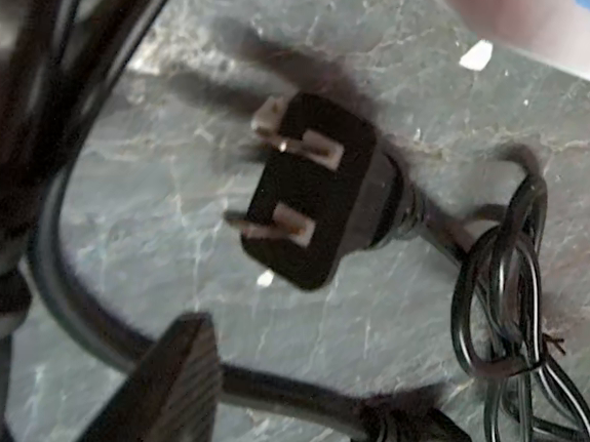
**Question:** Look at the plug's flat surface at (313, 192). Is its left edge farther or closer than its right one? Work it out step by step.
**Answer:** Normal (right, down, forward): (-0.48, -0.02, -0.88)
Result: farther

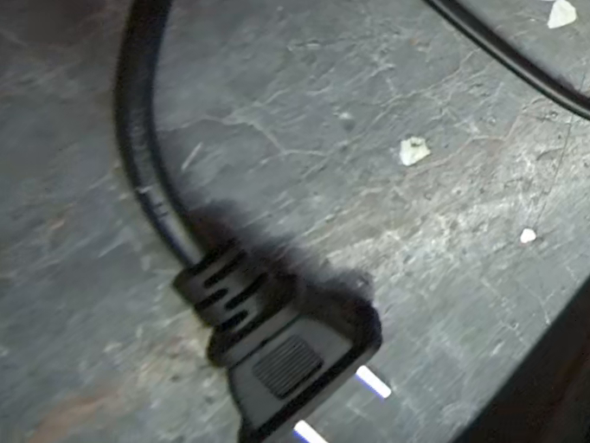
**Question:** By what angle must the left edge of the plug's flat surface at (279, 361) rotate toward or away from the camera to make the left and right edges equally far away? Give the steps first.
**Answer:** Normal (right, down, forward): (0.05, 0.29, -0.96)
Result: turn it 5° away from the camera

